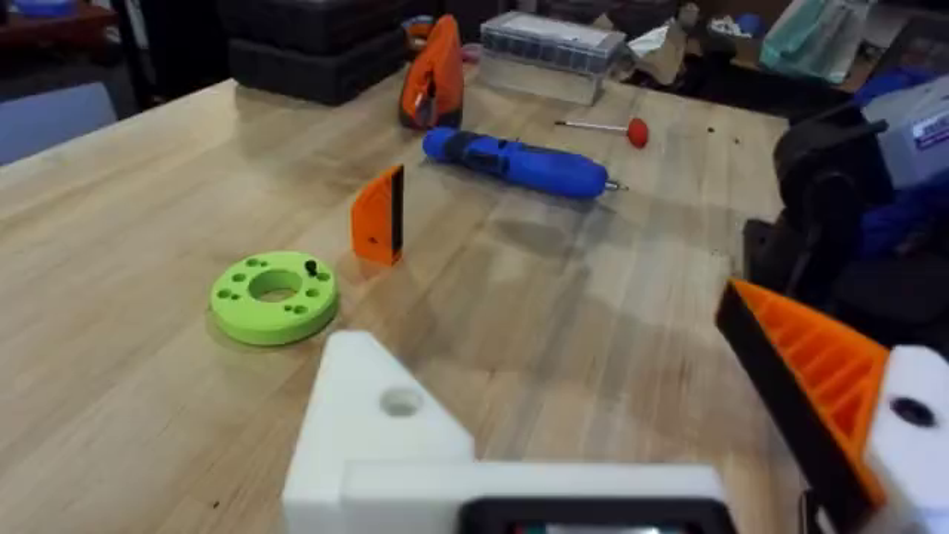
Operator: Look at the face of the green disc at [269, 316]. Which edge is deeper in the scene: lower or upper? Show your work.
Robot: Normal (right, down, forward): [0.08, -0.78, -0.62]
Result: The upper edge.
